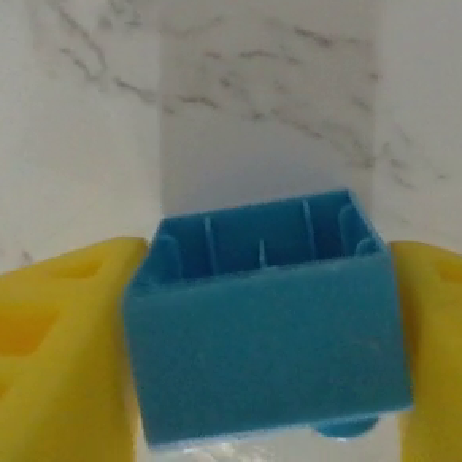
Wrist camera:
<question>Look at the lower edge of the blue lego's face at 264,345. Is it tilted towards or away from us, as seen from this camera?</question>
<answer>Away from us</answer>
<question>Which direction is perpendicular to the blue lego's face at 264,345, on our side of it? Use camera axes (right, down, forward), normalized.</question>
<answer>(-0.03, 0.19, -0.98)</answer>
